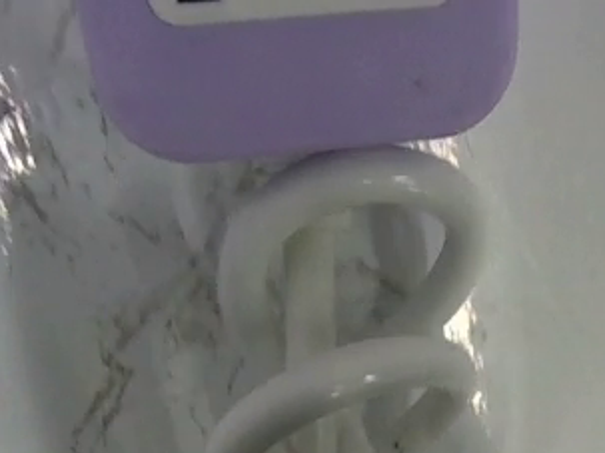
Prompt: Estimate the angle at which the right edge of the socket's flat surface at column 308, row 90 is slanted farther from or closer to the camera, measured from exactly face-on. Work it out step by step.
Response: Normal (right, down, forward): x=0.10, y=0.17, z=-0.98
Result: Farther by 6°

